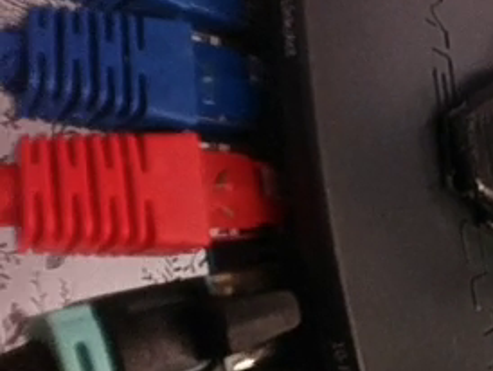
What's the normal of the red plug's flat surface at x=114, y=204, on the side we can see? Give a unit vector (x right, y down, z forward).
[0.50, -0.22, -0.84]
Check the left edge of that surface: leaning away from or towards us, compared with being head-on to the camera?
towards us
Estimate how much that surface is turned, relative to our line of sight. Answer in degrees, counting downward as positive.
-12
